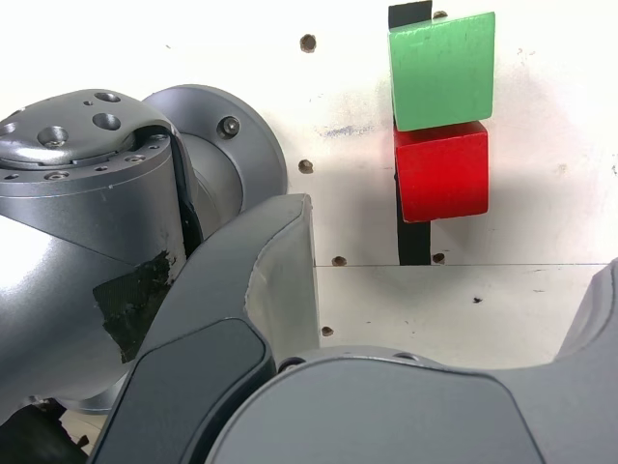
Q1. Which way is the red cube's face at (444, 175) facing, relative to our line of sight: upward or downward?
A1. Down.

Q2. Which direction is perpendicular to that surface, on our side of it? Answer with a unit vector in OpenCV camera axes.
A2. (-0.14, 0.50, -0.86)

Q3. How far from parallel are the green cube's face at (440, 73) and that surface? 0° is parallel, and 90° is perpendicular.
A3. 2 deg.

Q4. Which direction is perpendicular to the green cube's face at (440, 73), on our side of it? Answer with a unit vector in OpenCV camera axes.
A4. (-0.16, 0.49, -0.86)

